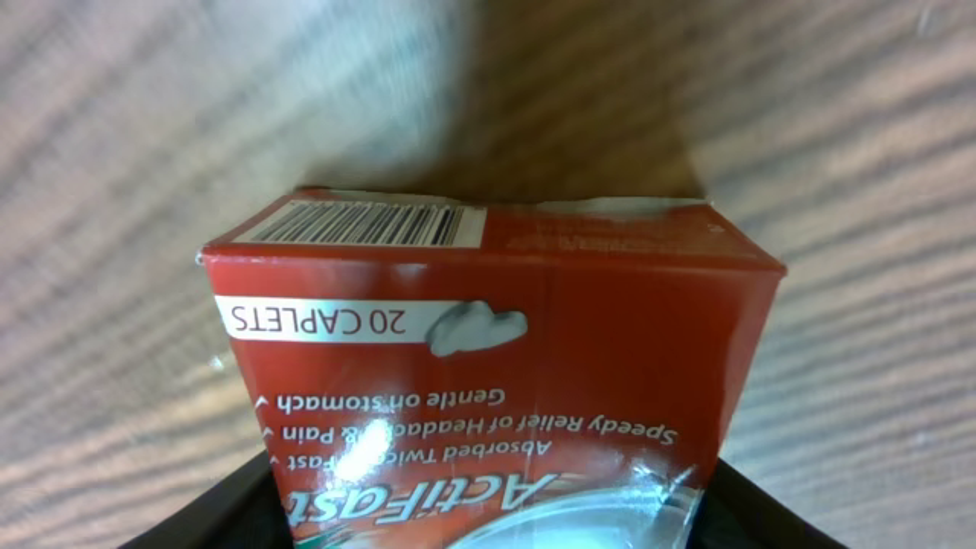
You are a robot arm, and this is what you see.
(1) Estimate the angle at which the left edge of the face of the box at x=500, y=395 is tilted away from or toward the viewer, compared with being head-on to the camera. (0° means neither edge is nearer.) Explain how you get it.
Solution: Normal (right, down, forward): [0.02, 0.42, -0.91]
Result: 3 deg toward
